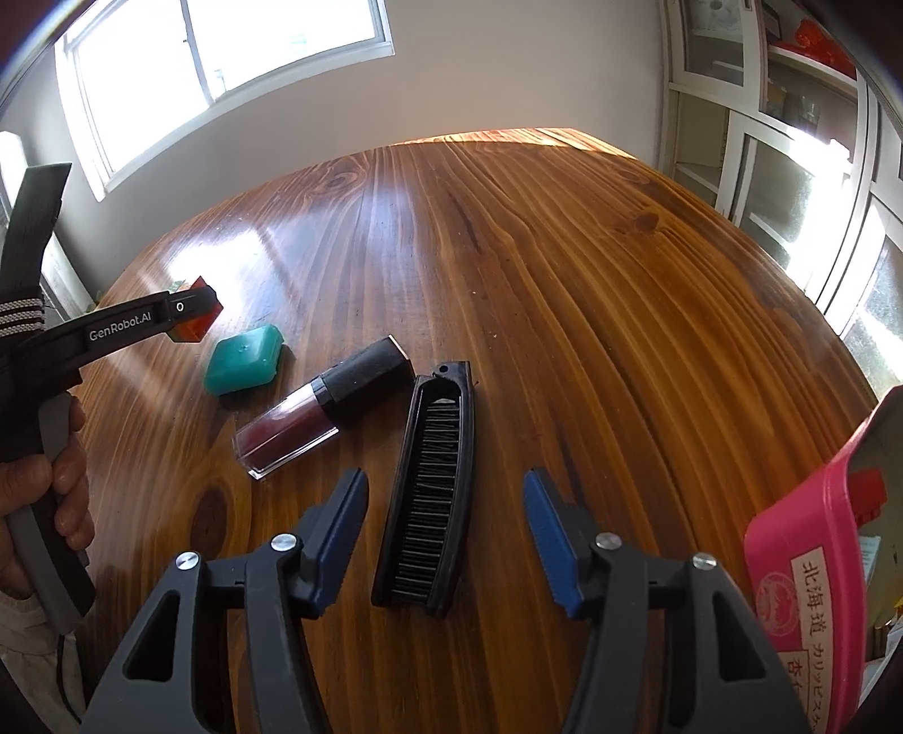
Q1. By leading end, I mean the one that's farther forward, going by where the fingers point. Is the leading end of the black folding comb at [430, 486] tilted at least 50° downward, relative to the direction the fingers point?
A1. no

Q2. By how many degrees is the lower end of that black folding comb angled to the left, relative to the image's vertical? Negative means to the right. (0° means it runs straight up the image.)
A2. 9

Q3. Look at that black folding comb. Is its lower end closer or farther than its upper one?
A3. closer

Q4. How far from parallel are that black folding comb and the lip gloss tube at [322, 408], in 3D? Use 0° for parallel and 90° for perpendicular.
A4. 51°

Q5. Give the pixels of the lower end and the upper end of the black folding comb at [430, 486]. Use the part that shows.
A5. [410, 612] and [450, 359]

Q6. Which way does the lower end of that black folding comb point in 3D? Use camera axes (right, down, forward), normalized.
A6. x=-0.11, y=0.75, z=-0.65

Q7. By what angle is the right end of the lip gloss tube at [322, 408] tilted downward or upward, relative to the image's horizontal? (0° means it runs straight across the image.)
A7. up by 34°

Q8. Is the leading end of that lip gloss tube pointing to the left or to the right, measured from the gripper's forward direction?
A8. right

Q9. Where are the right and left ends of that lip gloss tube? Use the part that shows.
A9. [405, 353] and [240, 463]

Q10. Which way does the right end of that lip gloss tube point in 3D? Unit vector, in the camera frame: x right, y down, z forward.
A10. x=0.82, y=-0.53, z=0.21

